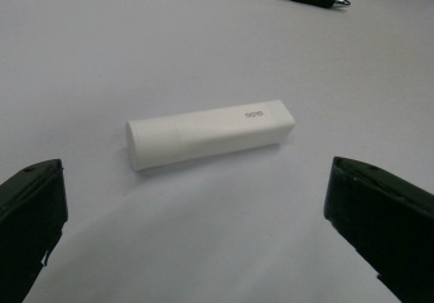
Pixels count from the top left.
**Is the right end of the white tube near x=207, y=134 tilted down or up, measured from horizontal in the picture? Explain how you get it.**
Ends: right x=294, y=119; left x=127, y=148
Result: Up.

